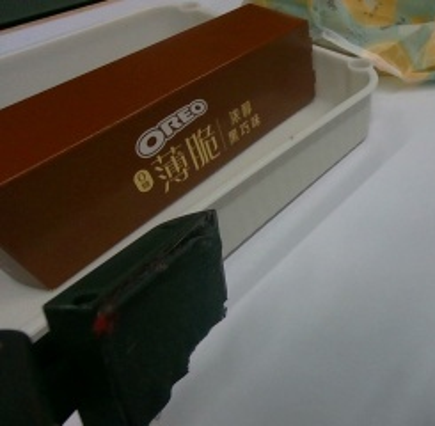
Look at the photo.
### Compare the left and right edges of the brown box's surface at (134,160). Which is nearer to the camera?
left

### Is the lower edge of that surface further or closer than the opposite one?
further

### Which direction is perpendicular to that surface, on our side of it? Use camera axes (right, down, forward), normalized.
(0.64, 0.40, -0.66)

